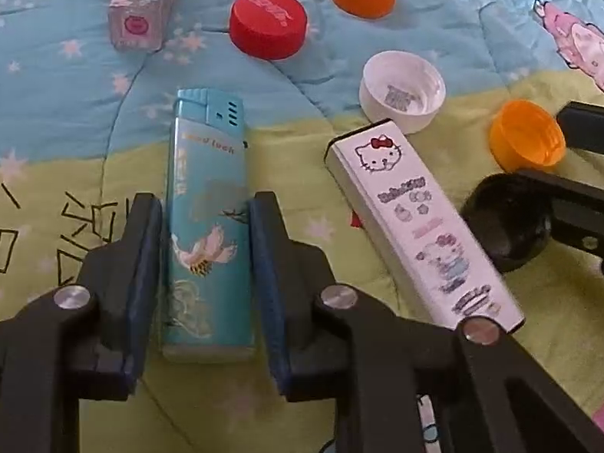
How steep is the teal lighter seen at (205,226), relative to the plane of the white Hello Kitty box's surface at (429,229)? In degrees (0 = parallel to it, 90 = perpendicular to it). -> 5 deg
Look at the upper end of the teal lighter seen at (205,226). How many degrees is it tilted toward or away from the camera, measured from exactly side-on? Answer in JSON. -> {"direction": "away", "degrees": 23}
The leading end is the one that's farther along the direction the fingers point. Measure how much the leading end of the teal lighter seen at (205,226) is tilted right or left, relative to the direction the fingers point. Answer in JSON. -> {"direction": "none", "degrees": 0}
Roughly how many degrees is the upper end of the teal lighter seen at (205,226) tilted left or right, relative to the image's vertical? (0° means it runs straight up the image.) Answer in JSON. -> {"direction": "none", "degrees": 0}
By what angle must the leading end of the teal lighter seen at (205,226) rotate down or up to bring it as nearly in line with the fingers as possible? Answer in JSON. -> {"turn": "down", "degrees": 36}
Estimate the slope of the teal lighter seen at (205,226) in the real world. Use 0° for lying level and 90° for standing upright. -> 5 deg
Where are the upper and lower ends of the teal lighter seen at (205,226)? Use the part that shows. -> (205,88) and (206,362)
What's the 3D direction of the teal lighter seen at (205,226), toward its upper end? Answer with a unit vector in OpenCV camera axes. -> [-0.10, -0.93, 0.35]
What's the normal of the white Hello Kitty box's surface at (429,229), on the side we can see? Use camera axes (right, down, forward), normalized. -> [0.19, -0.44, -0.88]
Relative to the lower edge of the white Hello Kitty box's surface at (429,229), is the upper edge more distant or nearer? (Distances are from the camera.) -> More distant
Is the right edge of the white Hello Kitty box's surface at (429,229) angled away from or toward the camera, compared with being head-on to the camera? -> Away
